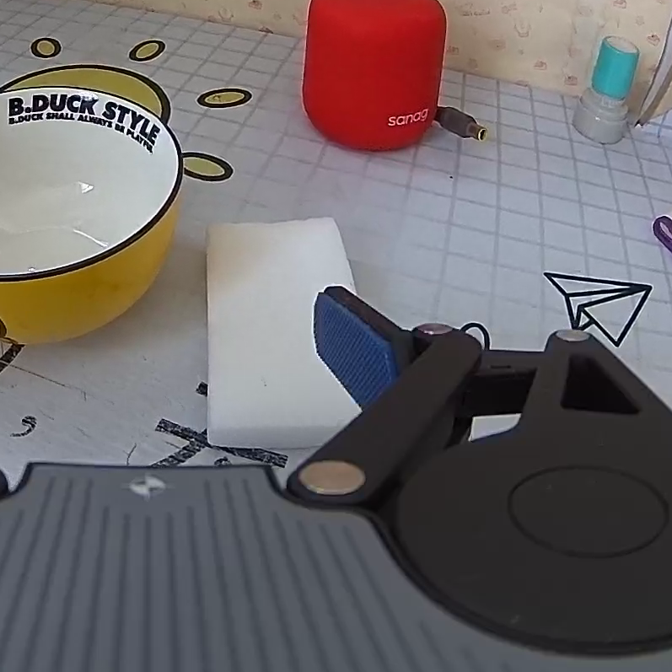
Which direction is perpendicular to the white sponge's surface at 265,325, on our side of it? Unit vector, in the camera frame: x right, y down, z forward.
x=0.10, y=-0.57, z=-0.81

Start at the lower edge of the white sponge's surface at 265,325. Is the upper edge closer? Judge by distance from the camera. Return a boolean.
false

